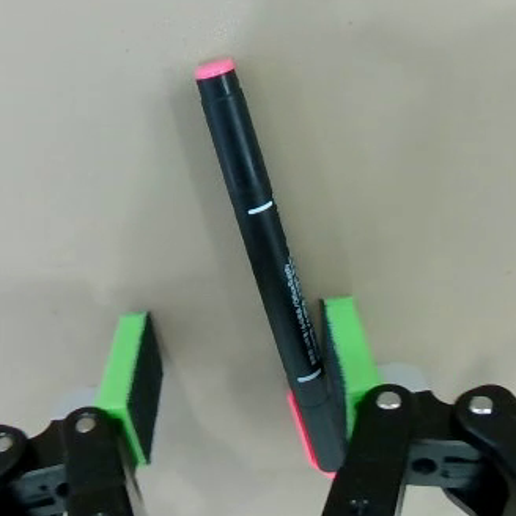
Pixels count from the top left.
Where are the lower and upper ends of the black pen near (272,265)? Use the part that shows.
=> (332,470) and (211,62)
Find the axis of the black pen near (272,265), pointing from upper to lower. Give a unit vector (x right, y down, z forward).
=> x=0.26, y=0.85, z=0.46
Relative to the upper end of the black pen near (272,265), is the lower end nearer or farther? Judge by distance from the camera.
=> Farther.
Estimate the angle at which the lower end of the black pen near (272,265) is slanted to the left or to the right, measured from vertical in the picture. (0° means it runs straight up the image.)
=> Right by 17 degrees.
